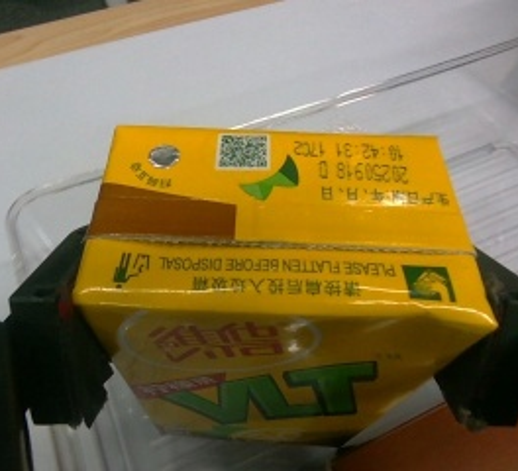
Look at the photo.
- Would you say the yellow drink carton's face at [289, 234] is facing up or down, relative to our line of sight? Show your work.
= Normal (right, down, forward): (0.06, -0.50, -0.87)
Result: Up.
